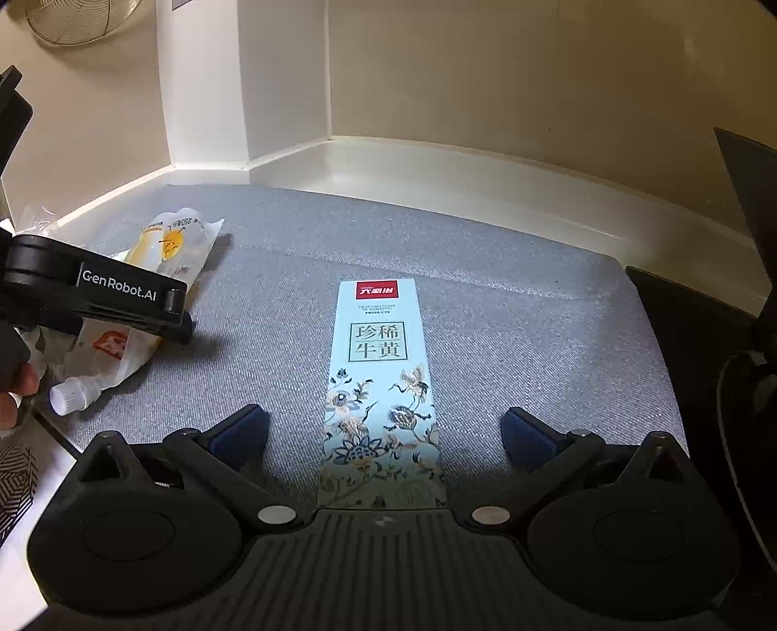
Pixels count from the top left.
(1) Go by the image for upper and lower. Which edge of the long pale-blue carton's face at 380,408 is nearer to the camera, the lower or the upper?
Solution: Lower.
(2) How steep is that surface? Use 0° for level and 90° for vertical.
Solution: 2°.
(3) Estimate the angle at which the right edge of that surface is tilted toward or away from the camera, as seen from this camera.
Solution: 0°.
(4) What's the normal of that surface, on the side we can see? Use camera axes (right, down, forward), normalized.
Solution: [0.01, -0.76, -0.65]
